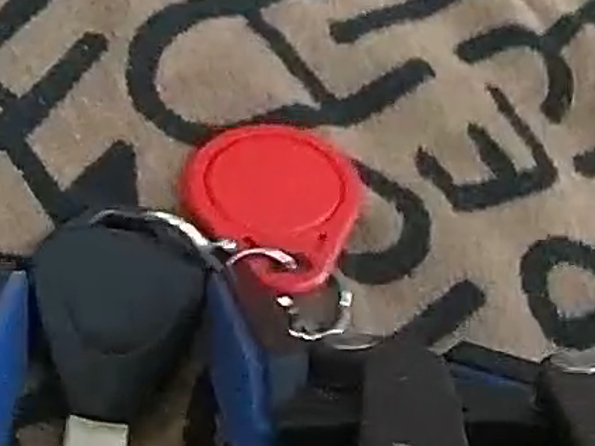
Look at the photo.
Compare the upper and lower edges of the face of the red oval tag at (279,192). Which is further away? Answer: Upper
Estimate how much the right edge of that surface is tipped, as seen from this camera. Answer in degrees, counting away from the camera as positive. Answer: 14
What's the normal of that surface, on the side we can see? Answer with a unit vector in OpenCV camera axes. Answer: x=0.21, y=-0.58, z=-0.78
